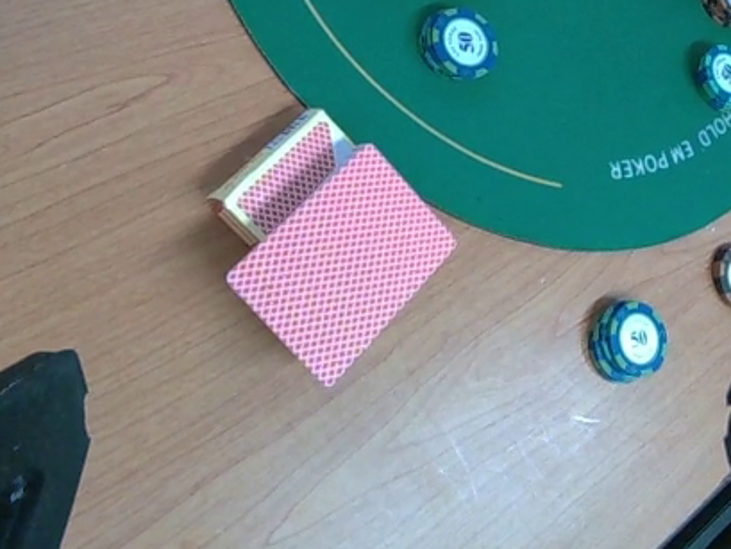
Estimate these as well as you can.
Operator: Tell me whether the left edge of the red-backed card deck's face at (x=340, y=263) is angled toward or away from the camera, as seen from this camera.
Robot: Toward
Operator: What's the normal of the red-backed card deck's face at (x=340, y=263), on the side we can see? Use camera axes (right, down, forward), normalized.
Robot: [0.36, -0.06, -0.93]
